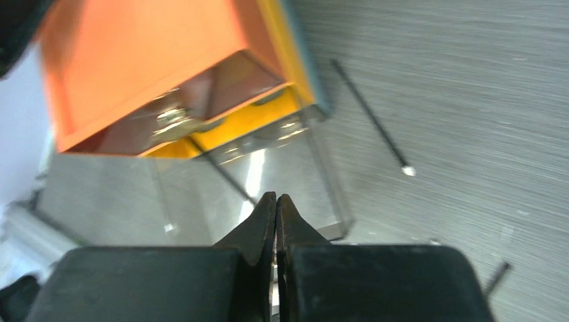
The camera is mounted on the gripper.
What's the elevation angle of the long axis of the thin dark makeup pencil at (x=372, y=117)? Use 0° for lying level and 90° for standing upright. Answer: 0°.
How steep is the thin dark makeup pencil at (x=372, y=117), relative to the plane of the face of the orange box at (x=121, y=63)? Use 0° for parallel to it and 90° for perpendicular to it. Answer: 0°.
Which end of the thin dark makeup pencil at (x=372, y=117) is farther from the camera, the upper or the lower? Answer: Upper.
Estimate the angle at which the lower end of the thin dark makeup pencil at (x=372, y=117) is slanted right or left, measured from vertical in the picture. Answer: 34° right.
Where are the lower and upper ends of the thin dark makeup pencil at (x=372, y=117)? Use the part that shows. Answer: (x=413, y=176) and (x=332, y=58)
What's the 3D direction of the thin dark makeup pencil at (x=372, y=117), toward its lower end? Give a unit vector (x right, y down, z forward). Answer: (0.49, 0.84, -0.22)
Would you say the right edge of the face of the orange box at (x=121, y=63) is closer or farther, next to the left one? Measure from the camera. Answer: Closer.
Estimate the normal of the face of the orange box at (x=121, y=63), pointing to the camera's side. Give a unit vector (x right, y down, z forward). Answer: (-0.37, -0.02, -0.93)
